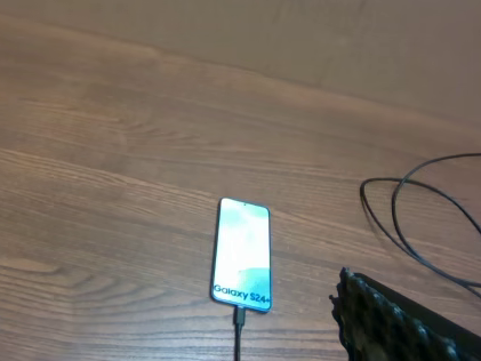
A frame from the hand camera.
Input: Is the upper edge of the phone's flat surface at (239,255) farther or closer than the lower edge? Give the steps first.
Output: Normal (right, down, forward): [0.30, -0.63, -0.71]
Result: Farther.
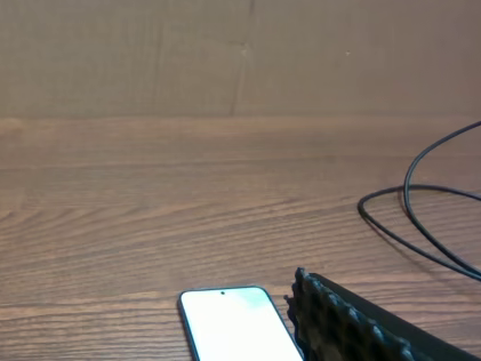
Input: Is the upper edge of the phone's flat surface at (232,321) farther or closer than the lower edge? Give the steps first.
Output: Normal (right, down, forward): [0.19, -0.83, -0.53]
Result: Farther.
